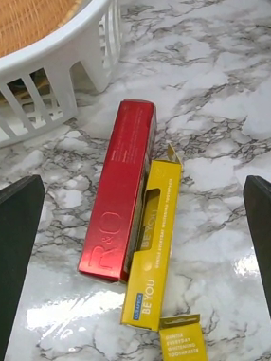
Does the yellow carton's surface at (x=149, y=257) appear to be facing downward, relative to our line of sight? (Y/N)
N

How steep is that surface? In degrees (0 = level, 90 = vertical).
1°

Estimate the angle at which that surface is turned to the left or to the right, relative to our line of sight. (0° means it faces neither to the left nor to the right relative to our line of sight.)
2° left

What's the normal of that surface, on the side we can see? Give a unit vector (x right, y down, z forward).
x=-0.07, y=-0.35, z=-0.94

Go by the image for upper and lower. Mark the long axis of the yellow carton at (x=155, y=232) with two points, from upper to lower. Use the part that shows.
(x=170, y=147) and (x=139, y=327)

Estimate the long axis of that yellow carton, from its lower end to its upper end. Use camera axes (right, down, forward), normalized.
x=0.19, y=-0.92, z=0.33

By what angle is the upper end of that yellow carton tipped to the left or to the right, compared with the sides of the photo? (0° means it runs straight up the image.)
10° right

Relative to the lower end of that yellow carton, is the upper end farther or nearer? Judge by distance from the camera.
farther

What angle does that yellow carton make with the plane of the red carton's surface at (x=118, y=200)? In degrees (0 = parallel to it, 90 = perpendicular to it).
1°

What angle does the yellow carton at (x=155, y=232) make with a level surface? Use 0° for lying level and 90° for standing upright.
1°

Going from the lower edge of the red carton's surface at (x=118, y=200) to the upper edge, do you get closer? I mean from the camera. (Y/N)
N

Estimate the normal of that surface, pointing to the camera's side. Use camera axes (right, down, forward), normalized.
x=-0.08, y=-0.34, z=-0.94

